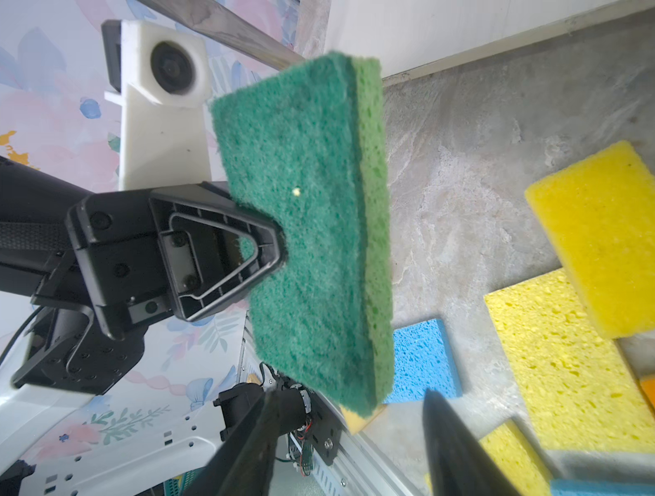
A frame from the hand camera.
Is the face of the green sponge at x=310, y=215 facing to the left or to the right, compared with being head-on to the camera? Left
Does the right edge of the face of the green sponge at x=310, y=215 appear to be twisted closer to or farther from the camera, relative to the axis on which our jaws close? Closer
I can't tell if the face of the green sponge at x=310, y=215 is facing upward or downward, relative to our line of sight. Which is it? Down
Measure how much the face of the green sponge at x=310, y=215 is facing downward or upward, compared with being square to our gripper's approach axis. 8° up
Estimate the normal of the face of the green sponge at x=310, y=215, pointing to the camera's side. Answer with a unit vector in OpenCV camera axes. (-0.65, 0.26, -0.71)
